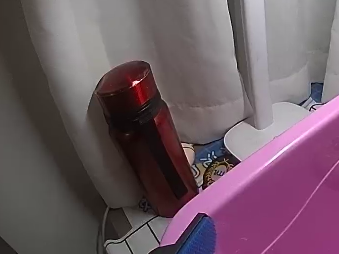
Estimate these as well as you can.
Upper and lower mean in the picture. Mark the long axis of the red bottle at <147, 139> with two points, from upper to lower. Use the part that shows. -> <118, 65> and <183, 210>
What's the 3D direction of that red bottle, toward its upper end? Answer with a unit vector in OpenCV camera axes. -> [-0.34, -0.82, -0.47]
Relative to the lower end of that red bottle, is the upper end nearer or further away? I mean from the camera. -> nearer
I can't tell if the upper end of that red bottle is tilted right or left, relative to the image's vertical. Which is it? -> left
